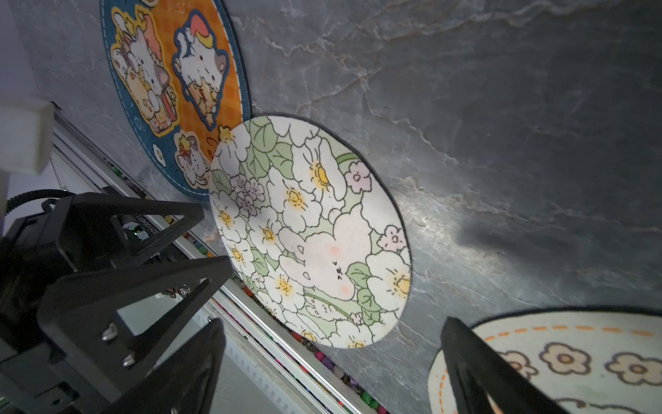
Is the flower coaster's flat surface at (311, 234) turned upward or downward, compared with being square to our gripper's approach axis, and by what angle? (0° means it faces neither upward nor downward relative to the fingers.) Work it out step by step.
Normal (right, down, forward): (-0.47, 0.38, -0.80)
Fingers: (0.01, -0.46, 0.89)
Result: Upward by 2 degrees.

